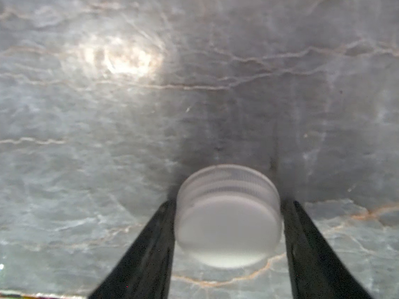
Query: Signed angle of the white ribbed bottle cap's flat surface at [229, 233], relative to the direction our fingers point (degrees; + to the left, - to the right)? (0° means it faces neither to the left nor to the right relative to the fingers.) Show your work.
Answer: Normal (right, down, forward): [-0.09, 0.54, -0.84]
Fingers: [0.11, -0.66, 0.74]
Result: -1
